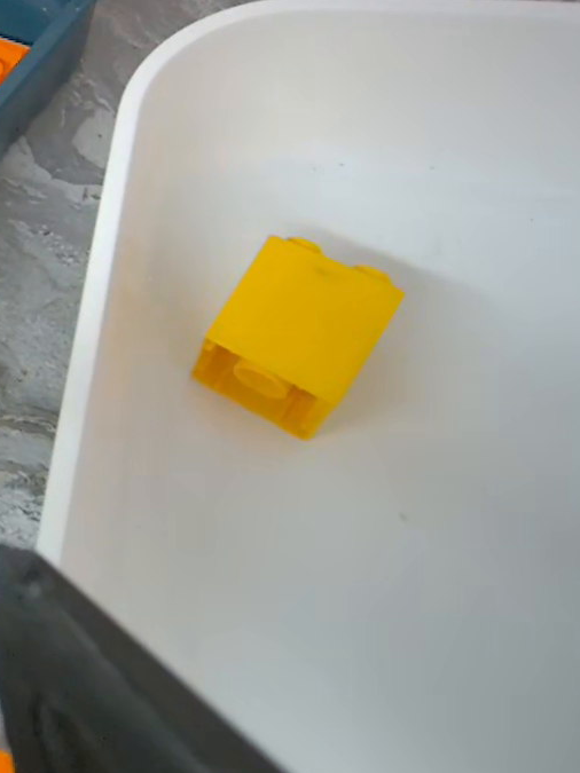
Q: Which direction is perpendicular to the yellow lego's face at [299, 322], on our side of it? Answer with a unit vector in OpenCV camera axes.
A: x=0.21, y=-0.35, z=-0.91
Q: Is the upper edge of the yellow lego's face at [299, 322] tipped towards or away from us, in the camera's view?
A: Away from us
